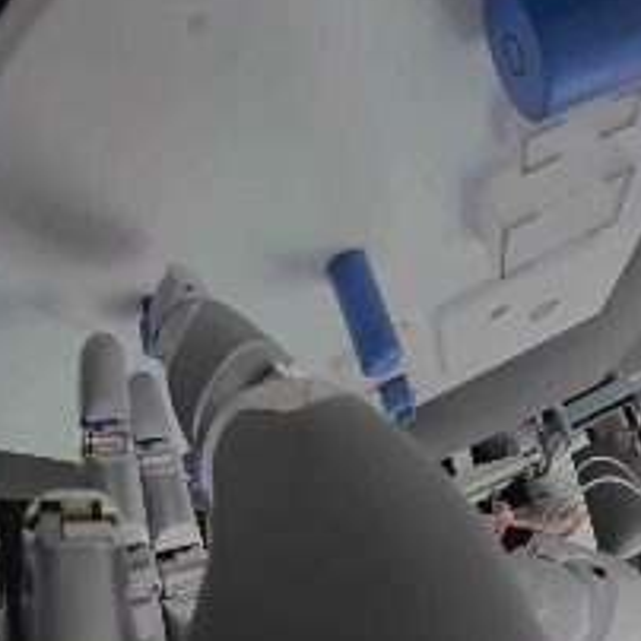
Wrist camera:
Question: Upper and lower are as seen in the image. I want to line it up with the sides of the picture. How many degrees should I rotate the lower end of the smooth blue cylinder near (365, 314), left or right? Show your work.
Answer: Ends: lower (385, 375); upper (343, 252)
Result: turn it 19° left

